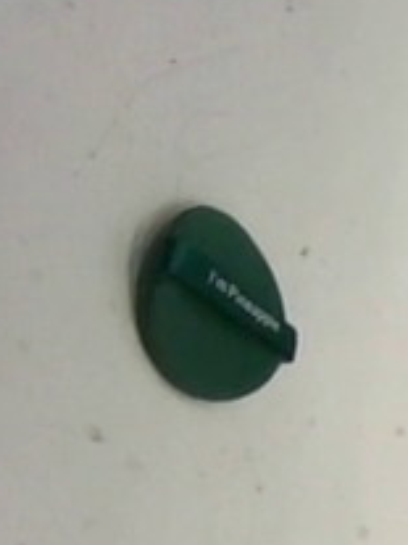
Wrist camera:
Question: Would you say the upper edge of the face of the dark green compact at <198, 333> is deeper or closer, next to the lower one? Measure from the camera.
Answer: closer

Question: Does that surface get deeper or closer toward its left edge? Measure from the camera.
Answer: closer

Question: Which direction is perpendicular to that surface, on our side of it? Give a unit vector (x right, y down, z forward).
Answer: x=0.67, y=0.19, z=-0.72

